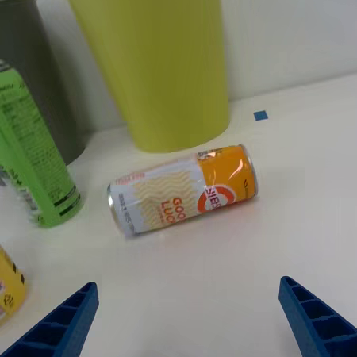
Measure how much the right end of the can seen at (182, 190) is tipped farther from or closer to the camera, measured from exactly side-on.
Farther from the camera by 3 deg.
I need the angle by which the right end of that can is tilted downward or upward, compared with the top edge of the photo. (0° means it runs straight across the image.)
Upward by 18 deg.
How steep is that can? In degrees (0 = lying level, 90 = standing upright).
1 deg.
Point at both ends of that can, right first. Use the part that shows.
(253, 166) and (112, 213)
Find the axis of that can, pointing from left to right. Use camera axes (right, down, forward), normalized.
x=0.95, y=-0.32, z=0.05
